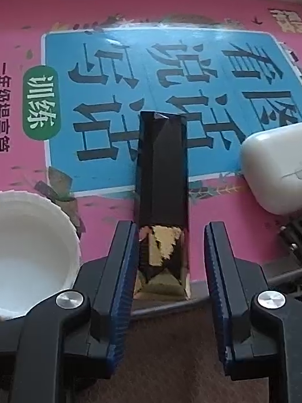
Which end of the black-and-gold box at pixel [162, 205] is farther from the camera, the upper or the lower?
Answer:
Upper
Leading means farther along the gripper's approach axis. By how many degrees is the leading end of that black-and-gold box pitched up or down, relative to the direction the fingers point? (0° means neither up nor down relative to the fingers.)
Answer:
Up by 40°
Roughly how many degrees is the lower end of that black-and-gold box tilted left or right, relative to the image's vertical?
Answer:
Right by 1°
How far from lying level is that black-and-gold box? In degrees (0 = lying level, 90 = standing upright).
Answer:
1°
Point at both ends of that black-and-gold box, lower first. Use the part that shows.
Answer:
[164, 299] and [161, 111]
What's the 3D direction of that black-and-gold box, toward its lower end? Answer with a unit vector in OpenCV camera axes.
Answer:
x=0.00, y=0.91, z=-0.41
